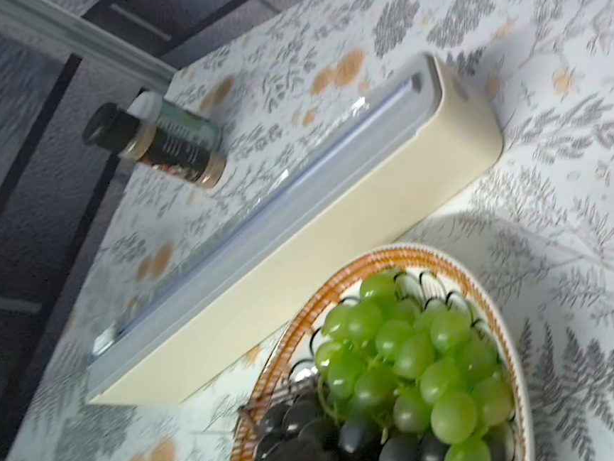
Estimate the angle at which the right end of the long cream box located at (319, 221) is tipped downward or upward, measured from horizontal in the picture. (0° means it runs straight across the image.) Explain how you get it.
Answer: Ends: right (478, 89); left (97, 407)
Result: Upward by 40 degrees
